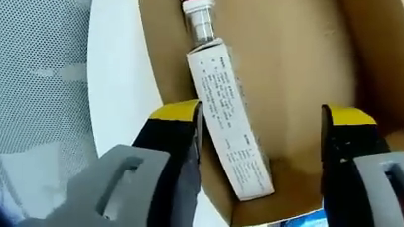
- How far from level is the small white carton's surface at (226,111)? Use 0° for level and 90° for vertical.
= 5°.
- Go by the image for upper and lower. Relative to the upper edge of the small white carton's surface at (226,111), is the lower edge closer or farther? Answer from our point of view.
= Farther.
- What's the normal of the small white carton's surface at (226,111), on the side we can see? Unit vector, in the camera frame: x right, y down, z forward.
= x=-0.22, y=0.24, z=-0.94
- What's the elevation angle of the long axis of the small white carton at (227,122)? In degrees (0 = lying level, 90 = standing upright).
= 0°.
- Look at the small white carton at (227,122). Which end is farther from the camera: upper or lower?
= Lower.
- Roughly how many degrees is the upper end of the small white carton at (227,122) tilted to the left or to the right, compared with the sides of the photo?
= Left by 19°.
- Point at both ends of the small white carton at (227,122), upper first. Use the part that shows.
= (204,41) and (257,198)
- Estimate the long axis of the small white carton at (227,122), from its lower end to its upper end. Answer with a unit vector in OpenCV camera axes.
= x=-0.27, y=-0.95, z=-0.18
